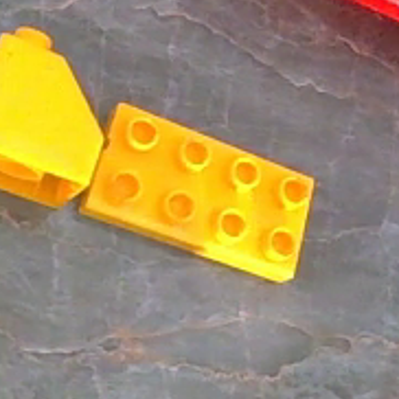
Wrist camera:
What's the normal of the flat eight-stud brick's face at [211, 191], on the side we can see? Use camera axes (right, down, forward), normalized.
[0.37, -0.17, -0.91]
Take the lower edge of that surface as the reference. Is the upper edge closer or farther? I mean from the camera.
Farther.
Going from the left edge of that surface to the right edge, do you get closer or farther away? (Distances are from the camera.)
Farther away.
